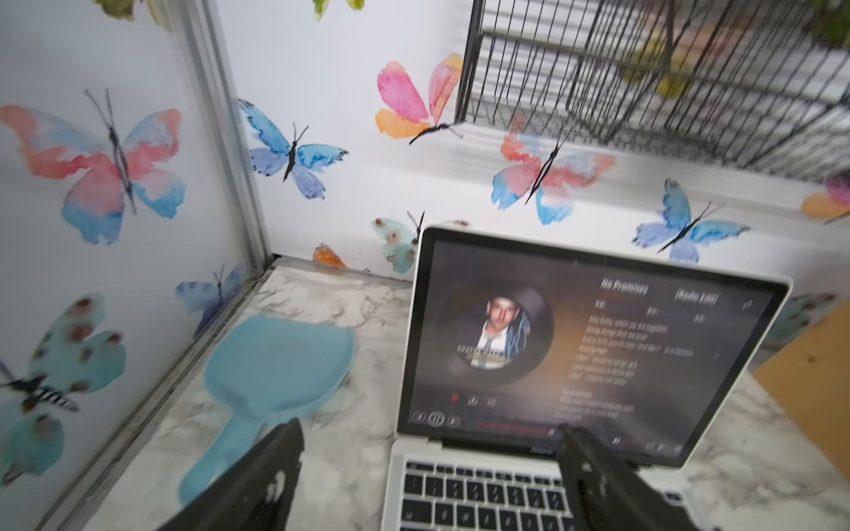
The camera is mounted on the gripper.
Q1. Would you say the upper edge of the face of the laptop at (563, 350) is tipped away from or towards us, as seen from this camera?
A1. Towards

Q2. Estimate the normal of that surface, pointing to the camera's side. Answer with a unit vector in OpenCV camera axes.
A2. x=-0.05, y=0.35, z=-0.94

